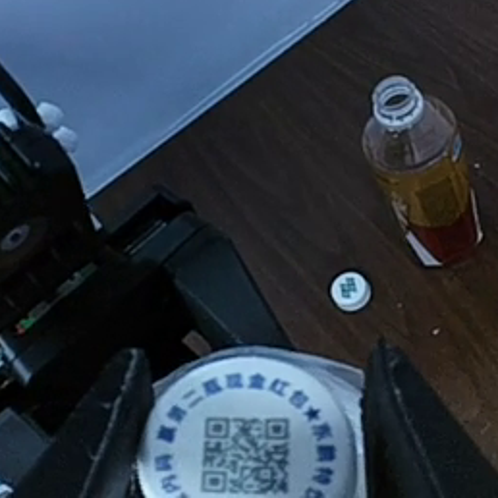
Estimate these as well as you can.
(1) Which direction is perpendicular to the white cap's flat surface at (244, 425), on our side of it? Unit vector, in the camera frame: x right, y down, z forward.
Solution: (-0.02, -0.40, -0.92)
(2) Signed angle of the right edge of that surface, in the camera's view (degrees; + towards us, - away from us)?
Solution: 2
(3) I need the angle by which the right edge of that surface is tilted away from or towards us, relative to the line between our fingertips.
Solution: 0°.
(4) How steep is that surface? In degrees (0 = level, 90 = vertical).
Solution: 23°.
